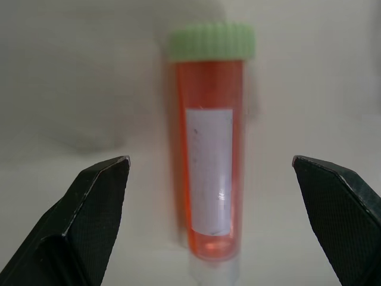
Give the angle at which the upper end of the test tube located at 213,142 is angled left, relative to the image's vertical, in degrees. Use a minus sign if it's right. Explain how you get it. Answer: Ends: upper 209,23; lower 216,260
Result: 2
